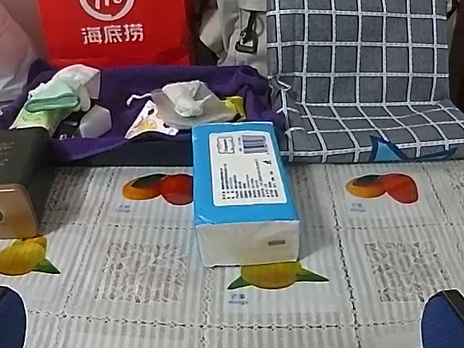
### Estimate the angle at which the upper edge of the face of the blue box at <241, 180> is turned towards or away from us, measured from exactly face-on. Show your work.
Normal (right, down, forward): x=0.00, y=-0.78, z=-0.62
Result: away from us by 51 deg

